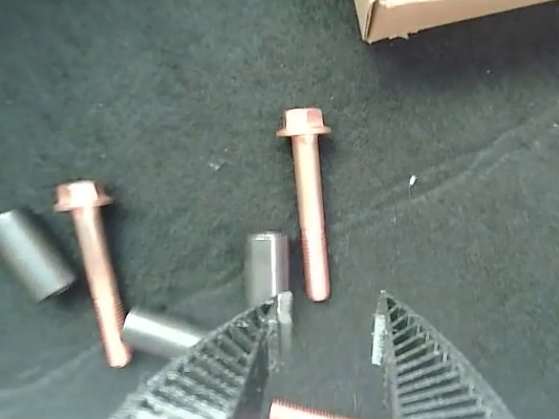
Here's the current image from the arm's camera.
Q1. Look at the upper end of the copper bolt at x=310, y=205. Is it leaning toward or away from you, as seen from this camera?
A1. Toward me.

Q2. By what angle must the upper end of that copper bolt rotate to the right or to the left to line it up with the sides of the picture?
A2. Turn it to the right by 5°.

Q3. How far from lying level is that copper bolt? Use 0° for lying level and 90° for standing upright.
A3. 5°.

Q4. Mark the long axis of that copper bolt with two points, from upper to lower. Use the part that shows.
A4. x=302, y=107 and x=319, y=301

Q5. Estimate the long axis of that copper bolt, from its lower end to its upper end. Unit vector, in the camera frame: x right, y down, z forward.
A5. x=-0.10, y=-0.99, z=-0.14

